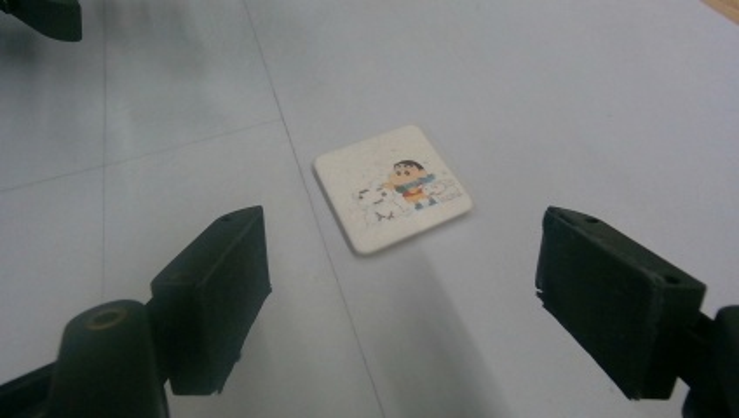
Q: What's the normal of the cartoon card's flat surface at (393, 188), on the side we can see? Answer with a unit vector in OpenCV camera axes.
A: [-0.02, -0.54, -0.84]
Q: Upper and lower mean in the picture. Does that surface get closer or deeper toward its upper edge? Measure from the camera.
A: deeper
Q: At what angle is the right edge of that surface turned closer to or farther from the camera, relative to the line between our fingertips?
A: 2 degrees closer to the camera
